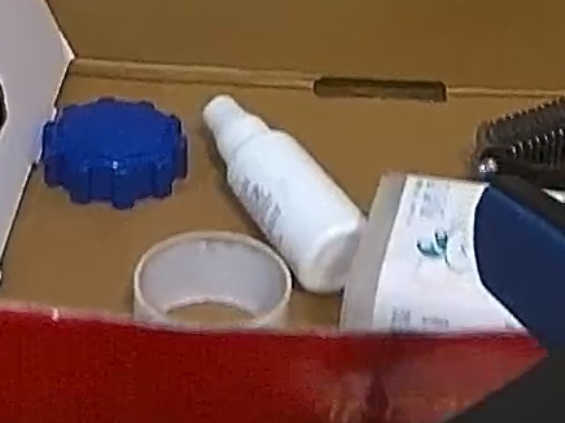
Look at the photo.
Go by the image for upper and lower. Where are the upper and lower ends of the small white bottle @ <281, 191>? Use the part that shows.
<212, 98> and <351, 283>
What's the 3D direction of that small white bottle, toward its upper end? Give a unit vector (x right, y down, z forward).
x=-0.42, y=-0.57, z=0.70
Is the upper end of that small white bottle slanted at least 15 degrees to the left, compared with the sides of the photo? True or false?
True.
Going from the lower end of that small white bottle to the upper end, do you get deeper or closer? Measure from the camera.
Deeper.
